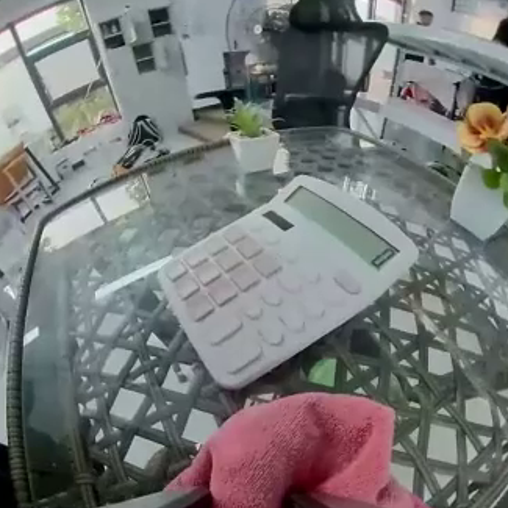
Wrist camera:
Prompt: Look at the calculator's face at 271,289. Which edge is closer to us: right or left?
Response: right

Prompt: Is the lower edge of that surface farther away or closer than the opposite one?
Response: closer

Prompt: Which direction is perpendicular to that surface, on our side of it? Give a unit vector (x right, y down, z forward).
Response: [-0.21, -0.72, -0.66]

